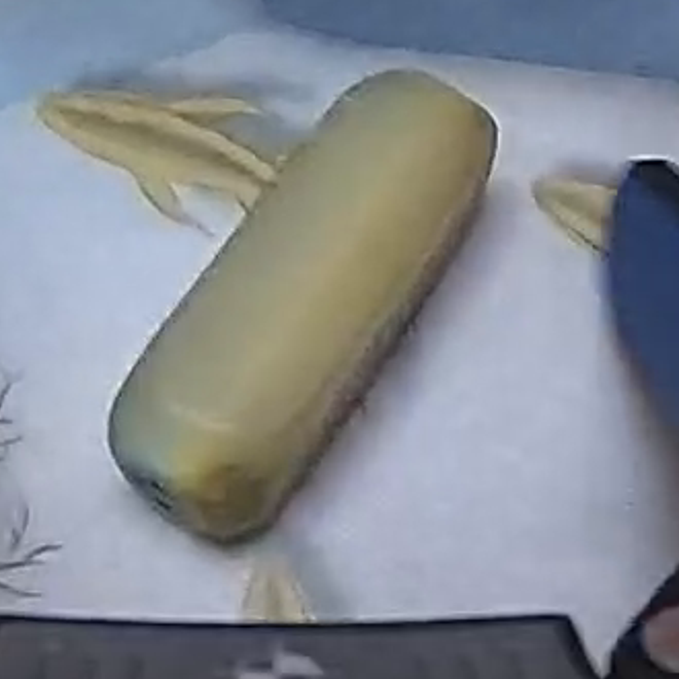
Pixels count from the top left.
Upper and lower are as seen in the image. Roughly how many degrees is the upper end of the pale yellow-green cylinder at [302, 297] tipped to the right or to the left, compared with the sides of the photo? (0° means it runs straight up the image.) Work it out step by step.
Ends: upper [437, 79]; lower [163, 511]
Result: 32 degrees right

